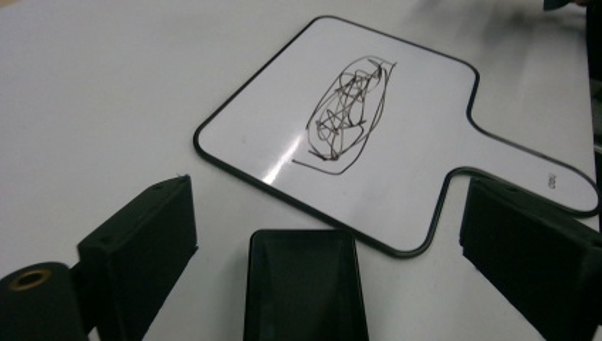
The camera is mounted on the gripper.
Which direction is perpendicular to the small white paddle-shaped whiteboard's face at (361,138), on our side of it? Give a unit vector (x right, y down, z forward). x=0.06, y=-0.58, z=-0.81
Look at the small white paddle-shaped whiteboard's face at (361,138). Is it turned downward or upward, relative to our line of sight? up
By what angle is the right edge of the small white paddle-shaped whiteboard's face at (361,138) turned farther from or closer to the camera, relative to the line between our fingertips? 3 degrees farther
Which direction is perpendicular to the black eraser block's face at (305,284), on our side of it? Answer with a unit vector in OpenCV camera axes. x=0.07, y=-0.59, z=-0.81
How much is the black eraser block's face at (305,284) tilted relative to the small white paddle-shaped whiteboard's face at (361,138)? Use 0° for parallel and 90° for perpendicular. 1 degree
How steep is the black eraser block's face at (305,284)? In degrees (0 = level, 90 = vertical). 1 degree
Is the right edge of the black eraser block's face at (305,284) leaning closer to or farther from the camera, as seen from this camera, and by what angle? 5 degrees farther
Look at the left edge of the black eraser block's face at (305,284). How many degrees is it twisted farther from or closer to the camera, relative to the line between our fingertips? 4 degrees closer
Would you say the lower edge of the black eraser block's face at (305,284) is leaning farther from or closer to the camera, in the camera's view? closer
